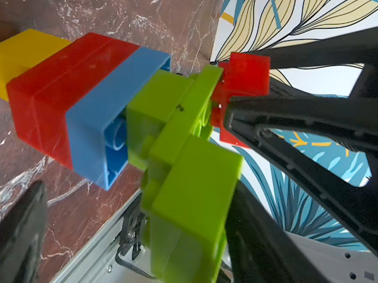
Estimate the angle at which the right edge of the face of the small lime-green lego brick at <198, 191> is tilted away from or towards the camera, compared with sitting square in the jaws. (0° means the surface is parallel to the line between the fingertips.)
Towards the camera by 1 degree.
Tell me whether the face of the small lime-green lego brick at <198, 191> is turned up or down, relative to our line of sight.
Up.
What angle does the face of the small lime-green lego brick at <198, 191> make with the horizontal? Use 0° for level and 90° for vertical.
90 degrees.
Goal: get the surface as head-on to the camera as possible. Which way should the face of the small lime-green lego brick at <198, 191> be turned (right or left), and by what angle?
Turn it left by 8 degrees.
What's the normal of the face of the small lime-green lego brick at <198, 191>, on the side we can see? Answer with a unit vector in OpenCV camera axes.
[0.09, -0.66, -0.74]
